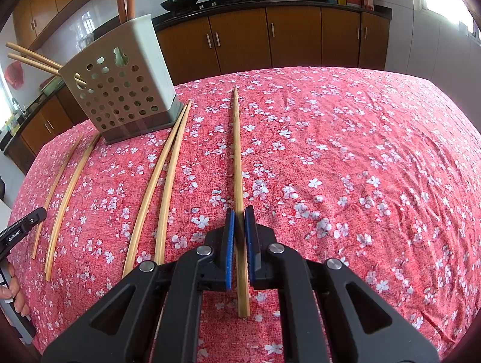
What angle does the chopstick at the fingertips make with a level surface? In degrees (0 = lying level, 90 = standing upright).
1°

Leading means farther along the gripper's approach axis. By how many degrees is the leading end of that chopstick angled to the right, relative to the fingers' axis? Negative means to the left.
-2

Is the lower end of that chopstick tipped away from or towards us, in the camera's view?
towards us

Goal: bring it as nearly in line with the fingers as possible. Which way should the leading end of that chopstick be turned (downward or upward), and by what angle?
turn it downward by 34°

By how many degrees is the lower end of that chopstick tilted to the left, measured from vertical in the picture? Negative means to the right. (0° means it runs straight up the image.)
-2

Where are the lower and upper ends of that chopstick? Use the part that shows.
column 243, row 317 and column 235, row 86

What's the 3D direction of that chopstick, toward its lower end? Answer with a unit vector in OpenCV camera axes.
[0.03, 0.80, -0.60]

